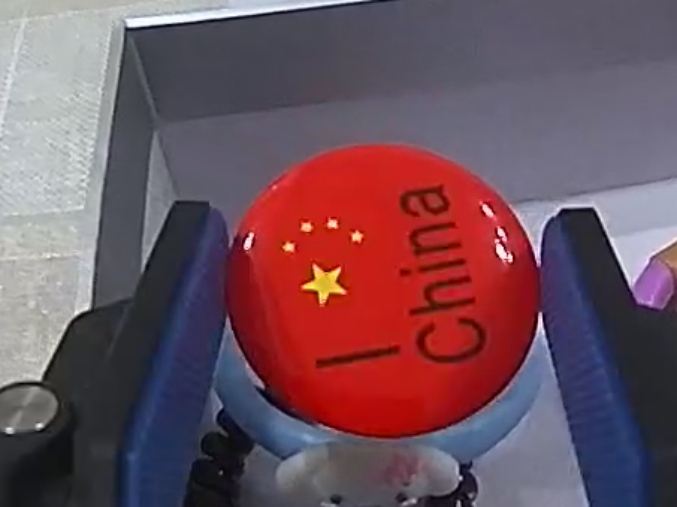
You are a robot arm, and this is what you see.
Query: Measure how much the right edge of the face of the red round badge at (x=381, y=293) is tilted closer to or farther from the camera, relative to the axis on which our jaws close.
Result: Closer by 2°.
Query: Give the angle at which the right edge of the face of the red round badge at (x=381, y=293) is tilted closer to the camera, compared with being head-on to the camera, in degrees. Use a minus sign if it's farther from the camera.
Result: 1
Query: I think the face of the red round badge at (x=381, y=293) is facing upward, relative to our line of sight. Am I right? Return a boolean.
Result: True
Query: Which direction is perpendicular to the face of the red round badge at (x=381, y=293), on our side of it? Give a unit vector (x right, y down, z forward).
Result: x=-0.05, y=-0.38, z=-0.92
